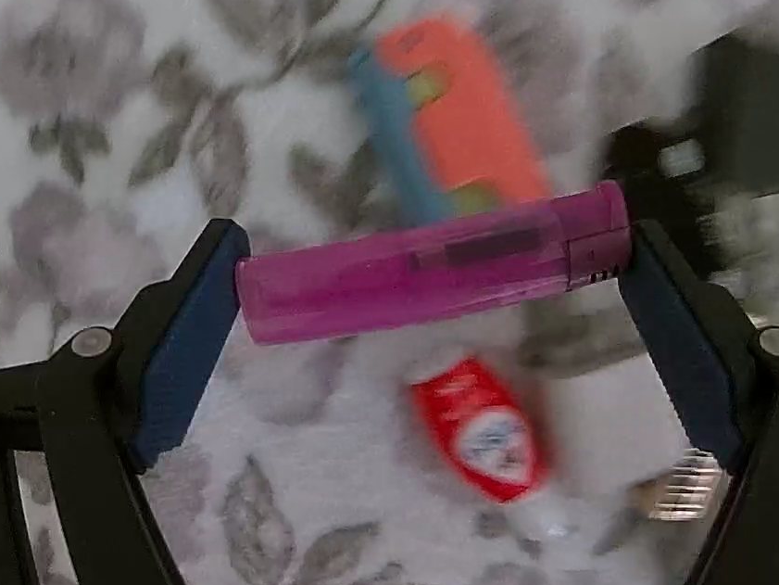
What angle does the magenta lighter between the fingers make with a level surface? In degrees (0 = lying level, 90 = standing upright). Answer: 9°
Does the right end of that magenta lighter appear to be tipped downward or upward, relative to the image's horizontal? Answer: up
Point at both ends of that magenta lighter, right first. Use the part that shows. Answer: (x=630, y=222) and (x=241, y=309)
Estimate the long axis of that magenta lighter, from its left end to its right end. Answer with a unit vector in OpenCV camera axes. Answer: [0.97, -0.20, -0.14]
